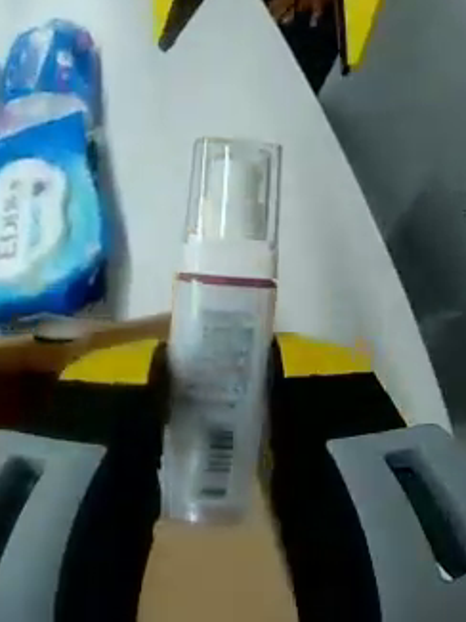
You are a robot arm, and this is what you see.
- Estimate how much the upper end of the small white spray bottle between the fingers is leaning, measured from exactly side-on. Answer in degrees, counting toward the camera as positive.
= 0
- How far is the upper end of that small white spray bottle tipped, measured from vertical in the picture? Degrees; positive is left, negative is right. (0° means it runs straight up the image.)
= -5
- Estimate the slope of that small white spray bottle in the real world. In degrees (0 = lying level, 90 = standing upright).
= 12°
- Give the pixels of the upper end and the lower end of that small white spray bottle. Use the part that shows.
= (239, 140) and (204, 523)
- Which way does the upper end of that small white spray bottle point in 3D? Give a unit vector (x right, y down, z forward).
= [0.08, -1.00, 0.06]
